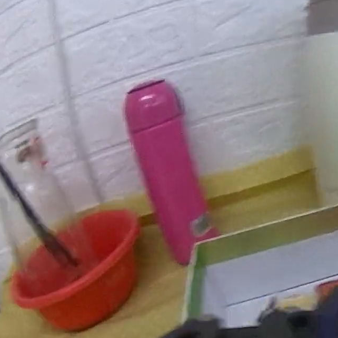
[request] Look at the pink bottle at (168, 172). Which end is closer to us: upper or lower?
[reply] the upper end
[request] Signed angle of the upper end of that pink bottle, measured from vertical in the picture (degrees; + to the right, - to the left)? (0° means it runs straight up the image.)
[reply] -16
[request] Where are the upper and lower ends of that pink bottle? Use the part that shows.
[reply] (147, 82) and (197, 259)
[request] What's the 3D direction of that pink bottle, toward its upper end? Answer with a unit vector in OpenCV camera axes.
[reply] x=-0.29, y=-0.93, z=-0.21
